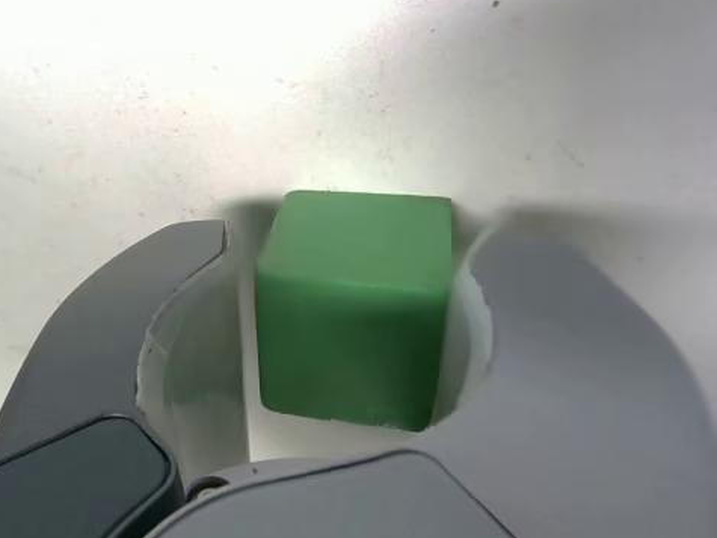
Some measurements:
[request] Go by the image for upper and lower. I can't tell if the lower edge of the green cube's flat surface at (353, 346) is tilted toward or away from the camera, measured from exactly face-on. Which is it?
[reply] Away from the camera.
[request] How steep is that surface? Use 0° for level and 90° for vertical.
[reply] 10°.
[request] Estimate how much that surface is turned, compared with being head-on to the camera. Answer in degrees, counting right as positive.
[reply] -8
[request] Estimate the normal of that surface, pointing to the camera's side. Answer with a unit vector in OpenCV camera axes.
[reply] (-0.11, 0.40, -0.91)
